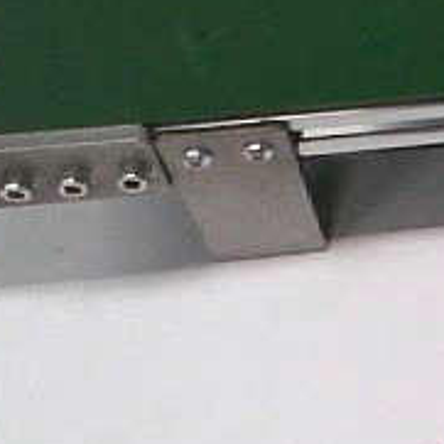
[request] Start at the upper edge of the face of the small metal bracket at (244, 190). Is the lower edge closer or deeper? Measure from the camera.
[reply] deeper
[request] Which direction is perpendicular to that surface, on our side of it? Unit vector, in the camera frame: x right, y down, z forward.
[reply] x=-0.04, y=0.86, z=-0.51
